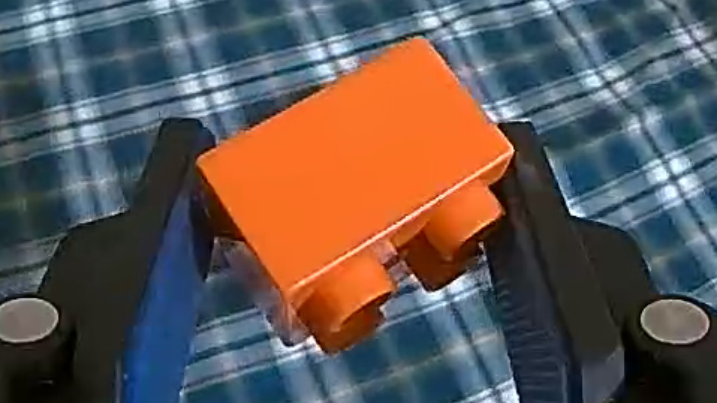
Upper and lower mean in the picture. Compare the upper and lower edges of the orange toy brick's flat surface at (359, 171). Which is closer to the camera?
lower
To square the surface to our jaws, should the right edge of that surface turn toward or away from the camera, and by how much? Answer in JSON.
{"turn": "away", "degrees": 2}
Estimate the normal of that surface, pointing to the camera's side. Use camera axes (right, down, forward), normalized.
(-0.01, -0.47, -0.88)
